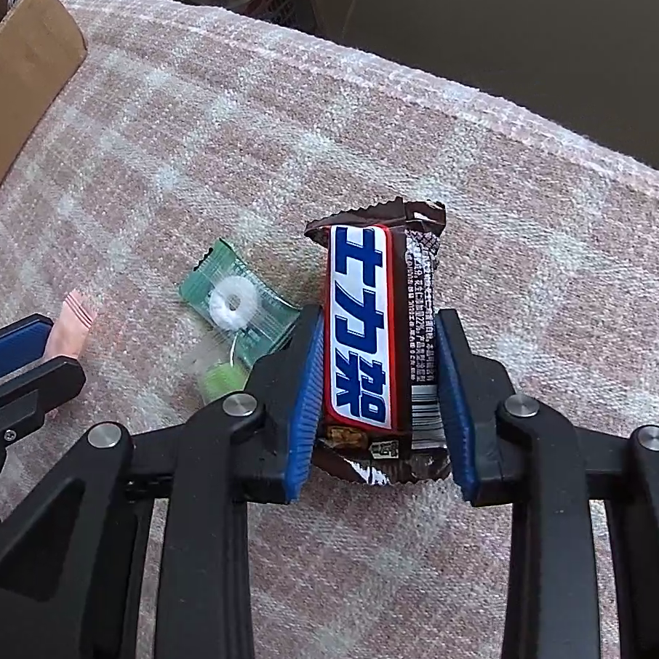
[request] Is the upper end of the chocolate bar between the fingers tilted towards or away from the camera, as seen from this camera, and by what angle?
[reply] Away by 1 deg.
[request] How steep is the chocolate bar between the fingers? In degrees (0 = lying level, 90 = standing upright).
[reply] 6 deg.
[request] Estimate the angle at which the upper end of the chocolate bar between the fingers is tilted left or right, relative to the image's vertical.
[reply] 0 deg.
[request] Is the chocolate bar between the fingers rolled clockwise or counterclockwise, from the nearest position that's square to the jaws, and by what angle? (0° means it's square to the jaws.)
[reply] 0 deg.
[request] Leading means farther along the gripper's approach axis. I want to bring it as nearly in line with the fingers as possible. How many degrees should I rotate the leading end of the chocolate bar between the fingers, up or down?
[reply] Turn it down by 57 deg.
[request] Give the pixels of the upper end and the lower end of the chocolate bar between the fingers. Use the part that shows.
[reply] (380, 198) and (378, 483)
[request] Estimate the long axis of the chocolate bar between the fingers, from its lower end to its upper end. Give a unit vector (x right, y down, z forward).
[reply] [0.03, -1.00, 0.04]
